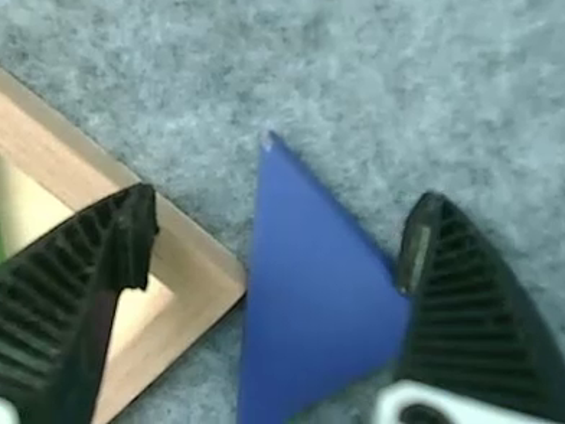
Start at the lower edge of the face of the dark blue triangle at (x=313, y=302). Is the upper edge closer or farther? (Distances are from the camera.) closer
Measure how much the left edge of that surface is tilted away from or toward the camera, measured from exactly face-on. 1 degree away
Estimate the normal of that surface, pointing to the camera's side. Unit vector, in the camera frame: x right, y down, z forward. x=-0.04, y=0.48, z=-0.87
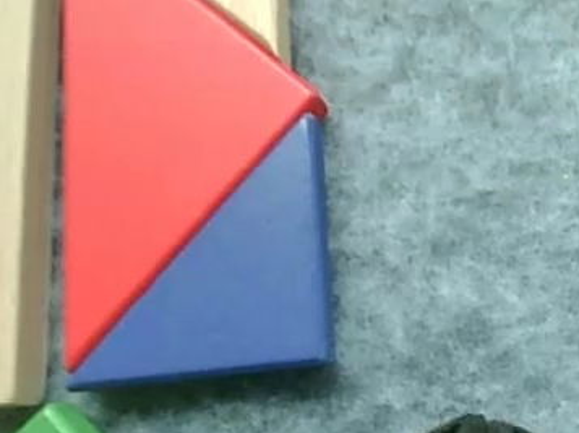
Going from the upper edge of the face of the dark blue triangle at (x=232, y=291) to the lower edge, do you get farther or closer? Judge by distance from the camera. closer
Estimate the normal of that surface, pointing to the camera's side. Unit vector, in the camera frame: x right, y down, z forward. x=-0.33, y=-0.26, z=-0.91
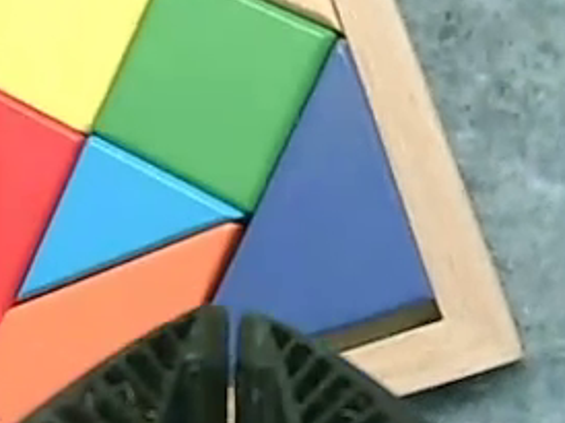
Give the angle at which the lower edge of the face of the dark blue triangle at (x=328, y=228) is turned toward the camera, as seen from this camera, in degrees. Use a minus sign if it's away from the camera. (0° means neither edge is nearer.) 2
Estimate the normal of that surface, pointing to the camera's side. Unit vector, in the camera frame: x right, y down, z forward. x=-0.28, y=-0.05, z=-0.96
